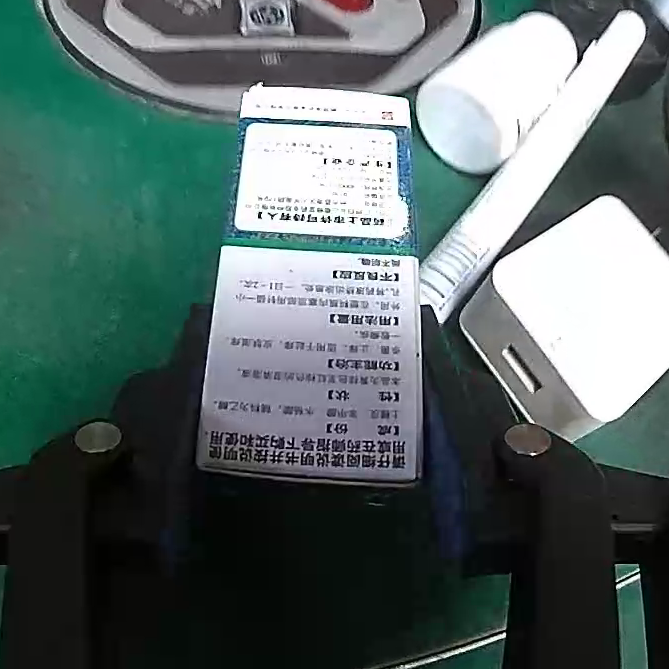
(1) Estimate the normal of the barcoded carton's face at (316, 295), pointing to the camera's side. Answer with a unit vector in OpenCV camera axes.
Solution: x=0.07, y=-0.26, z=-0.96
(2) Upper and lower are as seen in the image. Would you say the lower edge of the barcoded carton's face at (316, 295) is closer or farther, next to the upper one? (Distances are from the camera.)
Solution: closer
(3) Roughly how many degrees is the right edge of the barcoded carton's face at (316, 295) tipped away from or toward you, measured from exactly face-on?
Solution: away from me by 3°
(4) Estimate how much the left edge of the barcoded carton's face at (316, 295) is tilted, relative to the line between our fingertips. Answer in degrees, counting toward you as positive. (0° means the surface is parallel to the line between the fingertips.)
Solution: 1
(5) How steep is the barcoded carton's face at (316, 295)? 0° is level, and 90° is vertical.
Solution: 9°
